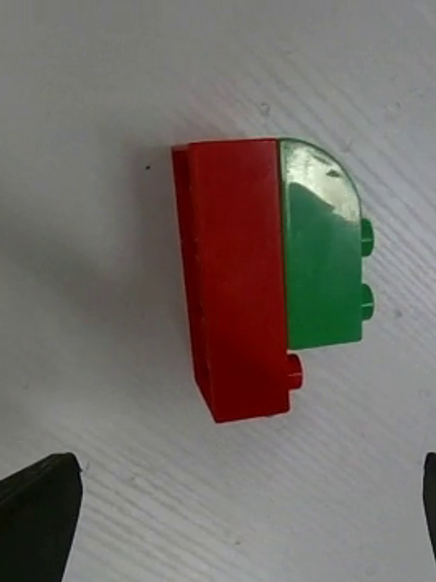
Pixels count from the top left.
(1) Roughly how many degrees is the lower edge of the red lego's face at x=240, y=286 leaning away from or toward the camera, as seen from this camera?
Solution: Away from the camera by 10°.
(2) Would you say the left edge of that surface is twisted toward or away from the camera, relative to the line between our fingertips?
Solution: Toward the camera.
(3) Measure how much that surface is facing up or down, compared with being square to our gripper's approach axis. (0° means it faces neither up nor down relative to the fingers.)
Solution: Up by 31°.
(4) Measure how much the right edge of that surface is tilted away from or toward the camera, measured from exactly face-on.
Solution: Away from the camera by 12°.
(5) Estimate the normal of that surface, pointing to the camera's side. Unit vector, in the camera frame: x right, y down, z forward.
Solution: x=0.17, y=0.17, z=-0.97
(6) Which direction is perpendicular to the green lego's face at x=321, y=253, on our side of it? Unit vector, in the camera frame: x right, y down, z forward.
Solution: x=0.21, y=0.16, z=-0.96
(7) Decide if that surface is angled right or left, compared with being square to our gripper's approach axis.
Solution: Right.
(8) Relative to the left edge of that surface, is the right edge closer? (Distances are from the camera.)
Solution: No.
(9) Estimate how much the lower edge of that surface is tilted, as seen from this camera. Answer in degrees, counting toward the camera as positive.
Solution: -7
